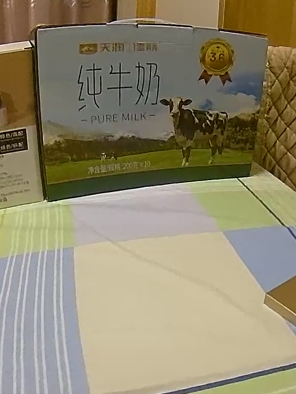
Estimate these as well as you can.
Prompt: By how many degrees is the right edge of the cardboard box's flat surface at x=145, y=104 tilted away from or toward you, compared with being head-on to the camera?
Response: away from me by 20 degrees

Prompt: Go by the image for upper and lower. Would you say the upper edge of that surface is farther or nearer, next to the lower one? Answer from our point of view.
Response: nearer

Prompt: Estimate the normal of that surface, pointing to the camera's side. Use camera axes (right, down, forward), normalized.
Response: [0.35, 0.38, -0.86]

